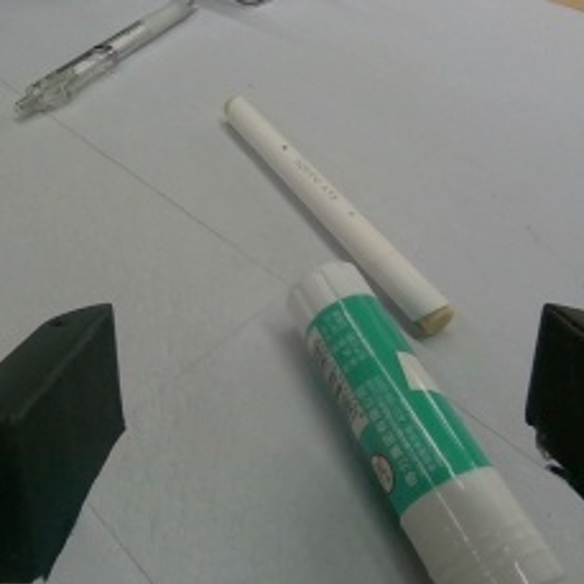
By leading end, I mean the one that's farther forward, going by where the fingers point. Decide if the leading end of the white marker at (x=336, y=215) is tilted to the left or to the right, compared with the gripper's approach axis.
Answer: To the left.
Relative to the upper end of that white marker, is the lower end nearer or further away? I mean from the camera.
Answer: Nearer.
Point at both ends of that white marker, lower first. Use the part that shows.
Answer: (x=445, y=326) and (x=226, y=102)
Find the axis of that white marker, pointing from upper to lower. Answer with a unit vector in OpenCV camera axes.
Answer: (0.52, 0.65, -0.55)
